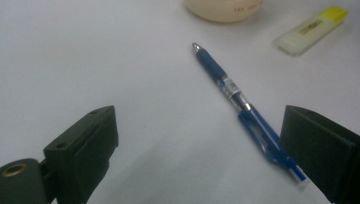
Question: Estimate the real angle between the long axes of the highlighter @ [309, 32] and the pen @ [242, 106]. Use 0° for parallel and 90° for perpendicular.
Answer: 77°.

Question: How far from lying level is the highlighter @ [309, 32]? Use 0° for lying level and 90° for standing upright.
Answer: 1°.

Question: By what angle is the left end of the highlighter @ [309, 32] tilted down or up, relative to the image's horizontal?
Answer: Down by 32°.

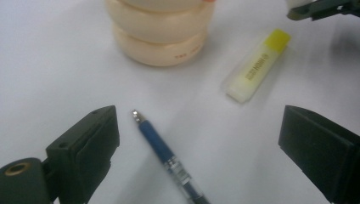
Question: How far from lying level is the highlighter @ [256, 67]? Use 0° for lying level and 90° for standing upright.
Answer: 0°.

